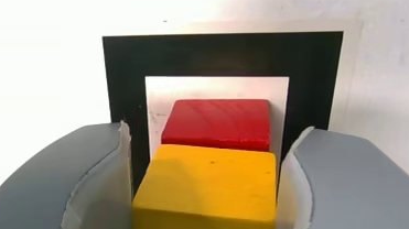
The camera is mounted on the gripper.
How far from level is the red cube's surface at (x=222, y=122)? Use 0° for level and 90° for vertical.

89 degrees.

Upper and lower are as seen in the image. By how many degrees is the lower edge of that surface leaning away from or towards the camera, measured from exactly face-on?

67 degrees towards.

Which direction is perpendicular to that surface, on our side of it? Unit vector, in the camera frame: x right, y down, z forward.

(0.00, -0.93, -0.38)

